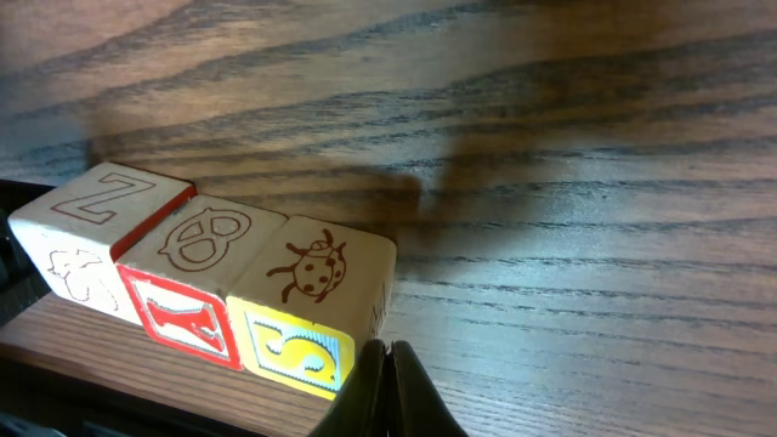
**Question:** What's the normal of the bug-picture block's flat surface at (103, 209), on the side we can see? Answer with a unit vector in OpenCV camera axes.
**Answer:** x=0.07, y=-0.78, z=-0.62

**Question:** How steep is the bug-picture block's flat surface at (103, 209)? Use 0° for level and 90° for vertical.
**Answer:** 90 deg

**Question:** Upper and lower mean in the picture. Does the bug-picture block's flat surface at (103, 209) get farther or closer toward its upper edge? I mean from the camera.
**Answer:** farther

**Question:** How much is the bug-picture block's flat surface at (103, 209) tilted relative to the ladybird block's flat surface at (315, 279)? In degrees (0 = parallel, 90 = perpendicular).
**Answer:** 1 deg

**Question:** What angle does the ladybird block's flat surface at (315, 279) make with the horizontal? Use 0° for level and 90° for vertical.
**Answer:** 90 deg

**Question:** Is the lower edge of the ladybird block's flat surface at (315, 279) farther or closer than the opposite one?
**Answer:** closer

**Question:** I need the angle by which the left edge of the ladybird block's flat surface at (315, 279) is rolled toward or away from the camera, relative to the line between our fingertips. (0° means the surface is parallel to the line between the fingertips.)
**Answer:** toward the camera by 5 deg

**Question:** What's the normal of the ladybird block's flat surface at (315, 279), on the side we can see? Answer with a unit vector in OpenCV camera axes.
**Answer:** x=0.09, y=-0.78, z=-0.62

